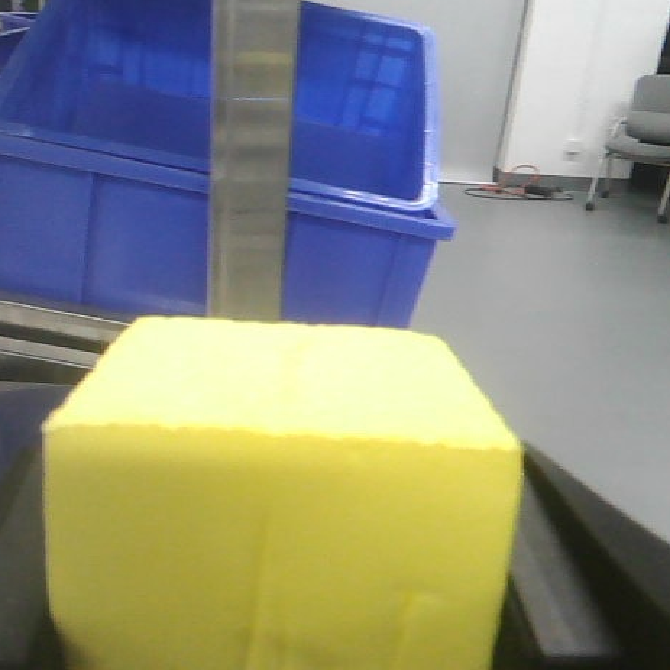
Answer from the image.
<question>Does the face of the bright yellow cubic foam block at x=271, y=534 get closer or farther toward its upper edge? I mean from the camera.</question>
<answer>Closer</answer>
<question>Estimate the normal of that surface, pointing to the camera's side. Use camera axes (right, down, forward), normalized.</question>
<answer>(0.08, 0.38, -0.92)</answer>
